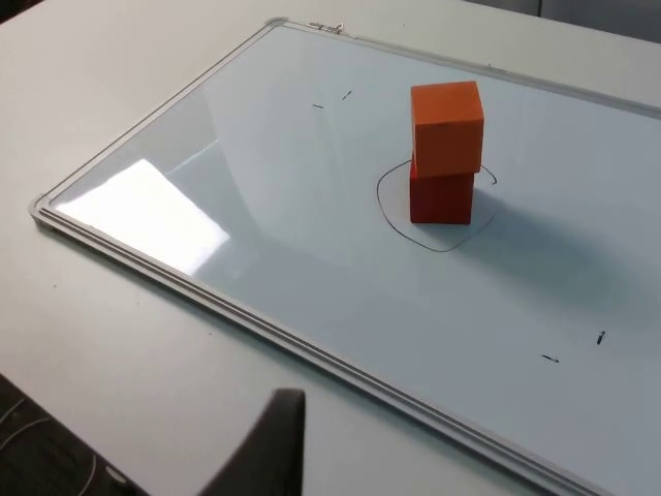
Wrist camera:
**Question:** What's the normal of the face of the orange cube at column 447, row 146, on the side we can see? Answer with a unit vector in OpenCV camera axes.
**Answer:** [-0.09, 0.68, -0.73]

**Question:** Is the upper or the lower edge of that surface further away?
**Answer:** lower

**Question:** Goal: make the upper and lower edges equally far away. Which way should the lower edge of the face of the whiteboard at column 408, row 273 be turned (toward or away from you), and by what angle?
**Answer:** turn it 40° away from me

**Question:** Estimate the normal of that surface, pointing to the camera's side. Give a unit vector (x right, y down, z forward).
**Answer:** [-0.11, -0.68, -0.73]

